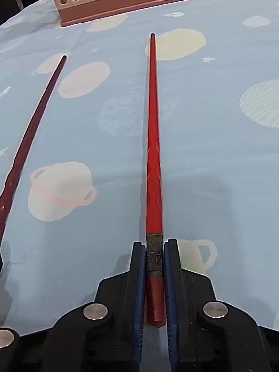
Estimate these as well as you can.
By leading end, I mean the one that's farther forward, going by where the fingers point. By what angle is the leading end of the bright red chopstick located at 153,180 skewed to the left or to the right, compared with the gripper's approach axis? Left by 1°.
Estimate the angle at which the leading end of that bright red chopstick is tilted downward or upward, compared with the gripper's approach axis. Up by 35°.
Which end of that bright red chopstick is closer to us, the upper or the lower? Lower.
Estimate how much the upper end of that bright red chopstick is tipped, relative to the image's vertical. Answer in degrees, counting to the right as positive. -1
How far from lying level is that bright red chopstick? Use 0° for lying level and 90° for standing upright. 1°.
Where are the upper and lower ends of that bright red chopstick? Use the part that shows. 152,34 and 155,326
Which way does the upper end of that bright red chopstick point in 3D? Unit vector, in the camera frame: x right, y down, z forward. [0.02, -0.79, 0.62]
